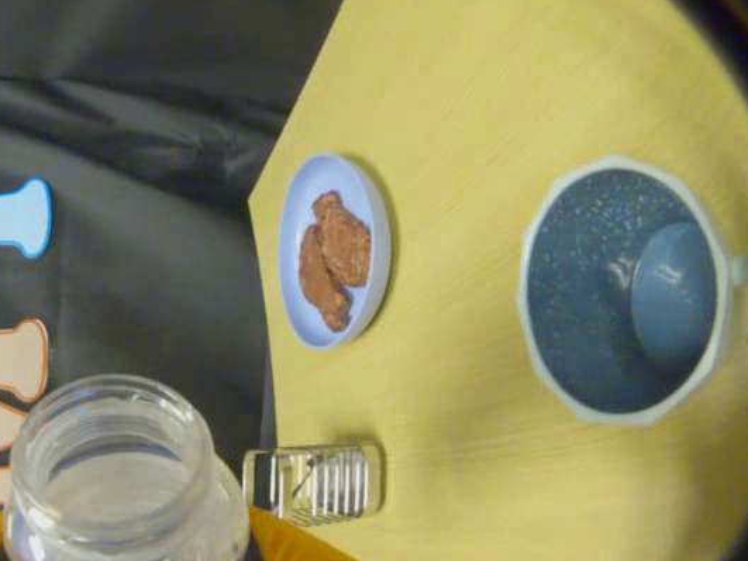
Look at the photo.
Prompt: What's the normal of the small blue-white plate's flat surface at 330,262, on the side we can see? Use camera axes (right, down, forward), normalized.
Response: (-0.83, -0.12, -0.55)

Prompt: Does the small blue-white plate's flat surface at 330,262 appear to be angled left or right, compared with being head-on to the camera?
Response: Left

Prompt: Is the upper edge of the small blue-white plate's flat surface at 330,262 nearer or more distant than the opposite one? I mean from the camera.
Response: More distant

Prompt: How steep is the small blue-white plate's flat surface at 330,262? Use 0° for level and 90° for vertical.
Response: 3 degrees

